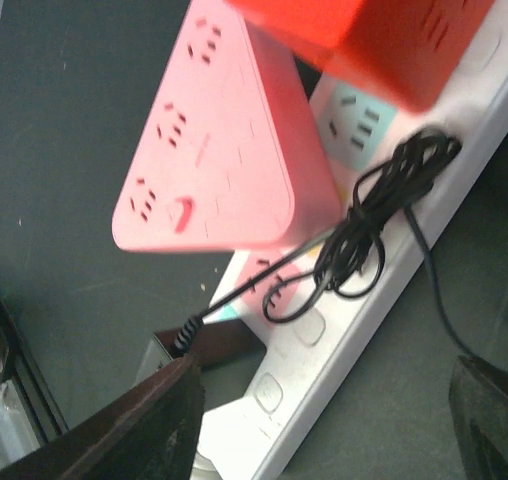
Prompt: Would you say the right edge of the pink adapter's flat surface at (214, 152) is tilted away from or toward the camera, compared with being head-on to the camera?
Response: Toward.

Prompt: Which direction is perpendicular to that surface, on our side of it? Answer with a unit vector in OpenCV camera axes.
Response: [-0.71, -0.07, -0.70]

